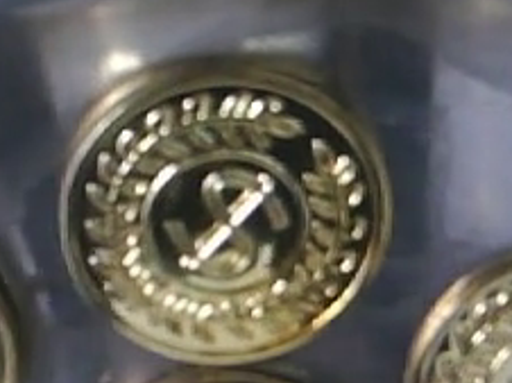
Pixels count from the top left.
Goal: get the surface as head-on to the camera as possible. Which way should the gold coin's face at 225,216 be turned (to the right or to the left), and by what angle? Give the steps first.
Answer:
Normal (right, down, forward): [0.06, 0.33, -0.94]
Result: Turn it 2° left
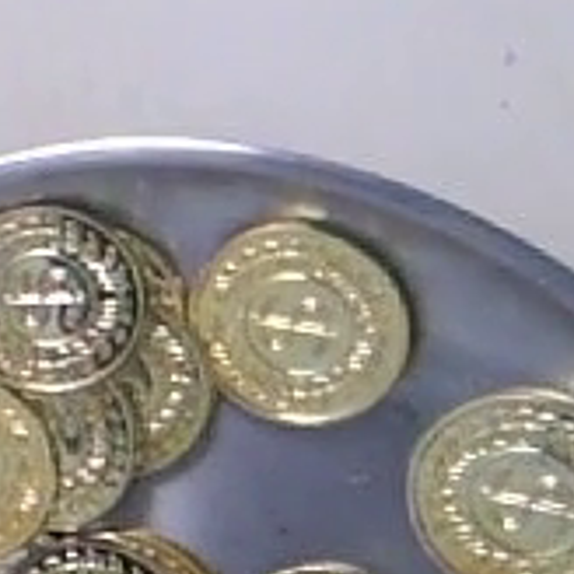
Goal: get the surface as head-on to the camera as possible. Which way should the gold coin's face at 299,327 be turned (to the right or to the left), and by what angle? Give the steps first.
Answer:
Normal (right, down, forward): [-0.10, 0.06, -0.99]
Result: Turn it 6° right
